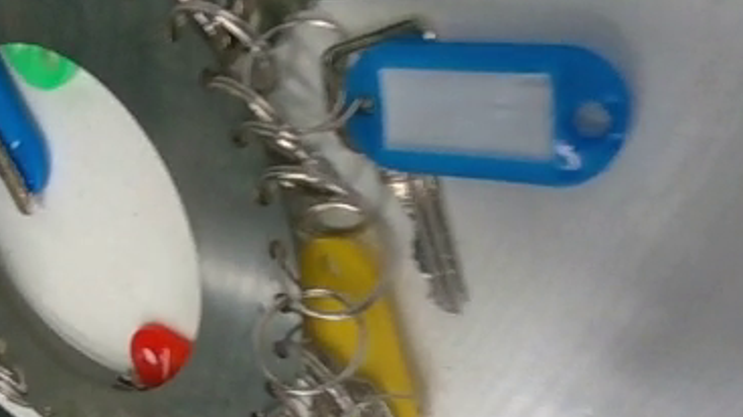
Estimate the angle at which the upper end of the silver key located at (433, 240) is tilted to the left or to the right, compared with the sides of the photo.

left by 16°

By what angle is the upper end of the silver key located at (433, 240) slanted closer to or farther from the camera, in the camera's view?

closer by 15°

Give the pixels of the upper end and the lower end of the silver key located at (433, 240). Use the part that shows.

(411, 164) and (455, 313)

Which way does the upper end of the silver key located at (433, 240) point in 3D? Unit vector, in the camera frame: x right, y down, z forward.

(-0.31, -0.93, -0.20)

